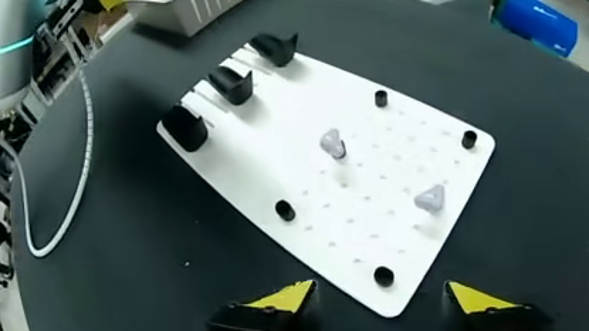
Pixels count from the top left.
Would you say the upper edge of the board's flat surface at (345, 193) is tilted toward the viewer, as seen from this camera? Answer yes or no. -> no
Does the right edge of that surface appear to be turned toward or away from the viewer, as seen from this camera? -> toward the viewer
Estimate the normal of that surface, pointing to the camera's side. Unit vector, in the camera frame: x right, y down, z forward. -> [-0.27, -0.52, -0.81]
